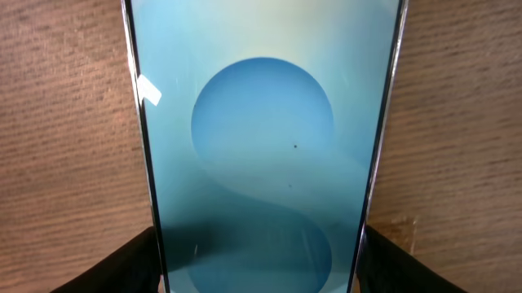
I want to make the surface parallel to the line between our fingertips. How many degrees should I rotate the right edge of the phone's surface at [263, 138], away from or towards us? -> Turn it 3 degrees towards us
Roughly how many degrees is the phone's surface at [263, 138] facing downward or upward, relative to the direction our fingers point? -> 9 degrees upward
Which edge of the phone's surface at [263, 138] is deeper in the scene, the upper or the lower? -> The lower edge
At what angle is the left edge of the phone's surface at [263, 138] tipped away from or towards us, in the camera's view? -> 3 degrees towards us
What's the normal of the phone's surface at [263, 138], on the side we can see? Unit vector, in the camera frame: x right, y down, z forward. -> [0.04, 0.29, -0.96]
